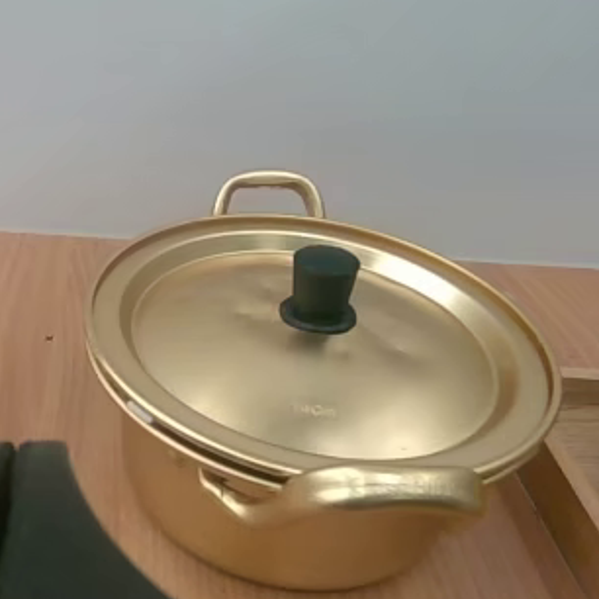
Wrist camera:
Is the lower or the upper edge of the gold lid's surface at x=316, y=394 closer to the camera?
the lower edge

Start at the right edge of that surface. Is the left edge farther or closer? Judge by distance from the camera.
closer

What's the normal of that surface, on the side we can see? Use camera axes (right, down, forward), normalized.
(0.19, -0.83, -0.53)

